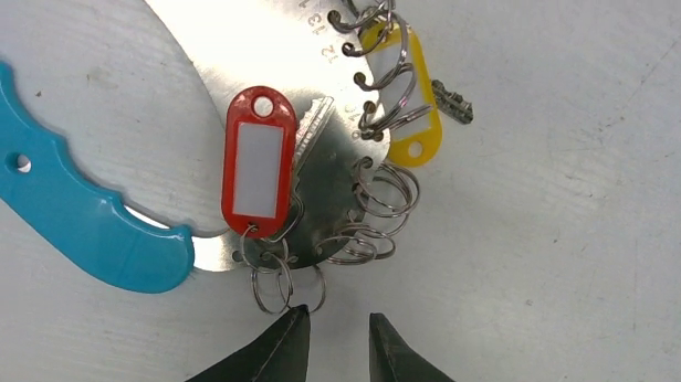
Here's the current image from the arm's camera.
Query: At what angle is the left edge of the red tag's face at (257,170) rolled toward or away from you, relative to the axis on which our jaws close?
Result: 8 degrees toward me
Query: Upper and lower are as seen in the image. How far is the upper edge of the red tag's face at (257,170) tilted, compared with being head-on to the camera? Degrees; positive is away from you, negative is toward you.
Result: -4
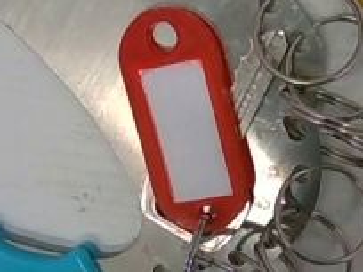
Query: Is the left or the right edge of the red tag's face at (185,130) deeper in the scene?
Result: The left edge
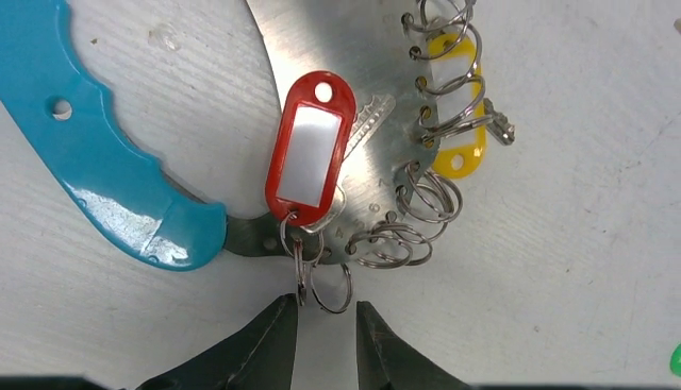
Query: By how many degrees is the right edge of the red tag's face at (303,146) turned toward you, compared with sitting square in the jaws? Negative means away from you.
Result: -13
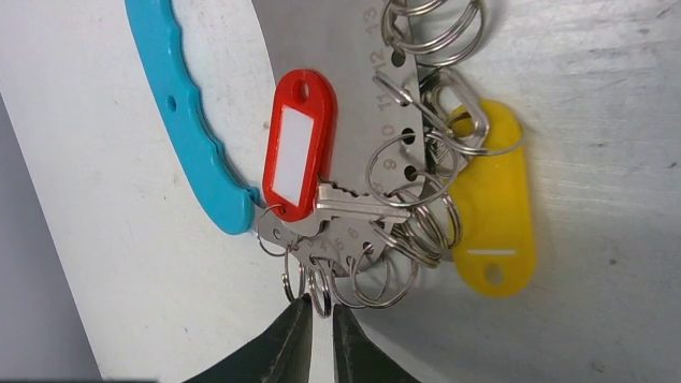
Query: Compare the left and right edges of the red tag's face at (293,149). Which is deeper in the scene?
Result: The left edge
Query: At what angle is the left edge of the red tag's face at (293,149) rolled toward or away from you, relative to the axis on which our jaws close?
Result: 40 degrees away from me
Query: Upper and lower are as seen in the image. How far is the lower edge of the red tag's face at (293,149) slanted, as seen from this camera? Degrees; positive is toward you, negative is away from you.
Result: -8
